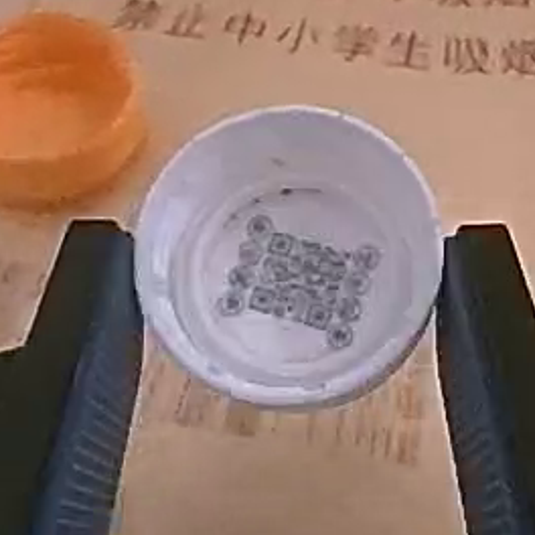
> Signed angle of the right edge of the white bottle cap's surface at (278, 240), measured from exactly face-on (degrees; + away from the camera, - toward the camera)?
-7
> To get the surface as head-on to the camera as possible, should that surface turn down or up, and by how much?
Turn it down by 19°
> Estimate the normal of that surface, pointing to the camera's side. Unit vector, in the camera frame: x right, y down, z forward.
[-0.12, -0.30, -0.95]
